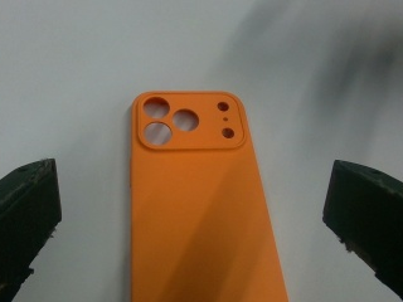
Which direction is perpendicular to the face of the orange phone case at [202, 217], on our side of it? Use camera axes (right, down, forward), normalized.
[0.17, -0.44, -0.88]

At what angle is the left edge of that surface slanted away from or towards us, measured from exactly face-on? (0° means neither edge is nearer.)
towards us by 10 degrees

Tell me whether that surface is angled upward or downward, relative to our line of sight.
upward

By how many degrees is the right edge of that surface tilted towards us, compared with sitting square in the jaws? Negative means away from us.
-4

